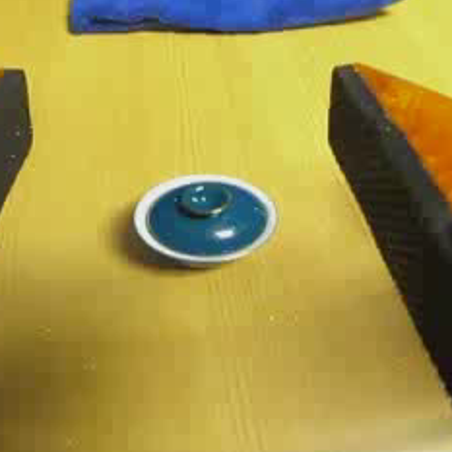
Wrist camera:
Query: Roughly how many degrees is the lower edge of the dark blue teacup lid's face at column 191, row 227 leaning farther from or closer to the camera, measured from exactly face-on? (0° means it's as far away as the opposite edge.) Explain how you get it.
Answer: Normal (right, down, forward): x=0.01, y=-0.42, z=-0.91
Result: closer by 24 degrees
